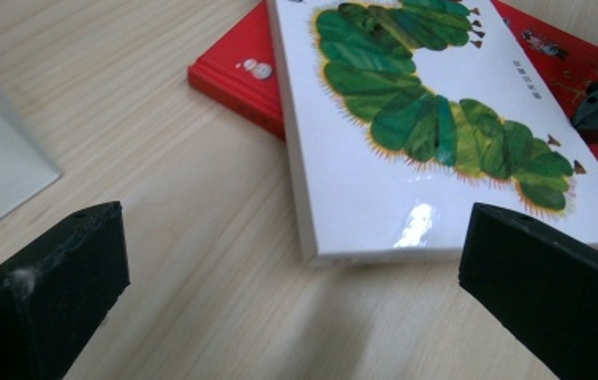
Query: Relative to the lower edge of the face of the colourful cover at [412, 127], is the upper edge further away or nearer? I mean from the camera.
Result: further away
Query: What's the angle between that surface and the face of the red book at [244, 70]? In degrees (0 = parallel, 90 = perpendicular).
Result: 3 deg
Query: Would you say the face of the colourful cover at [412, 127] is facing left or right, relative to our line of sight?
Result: right
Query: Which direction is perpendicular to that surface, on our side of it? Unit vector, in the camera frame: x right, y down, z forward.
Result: [0.23, -0.49, -0.84]
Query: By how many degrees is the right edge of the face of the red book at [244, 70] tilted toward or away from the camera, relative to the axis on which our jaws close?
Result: away from the camera by 8 deg
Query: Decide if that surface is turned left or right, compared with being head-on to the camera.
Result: right
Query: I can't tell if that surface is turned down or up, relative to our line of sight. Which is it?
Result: up
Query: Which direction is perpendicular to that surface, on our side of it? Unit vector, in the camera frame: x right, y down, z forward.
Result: [0.24, -0.44, -0.87]
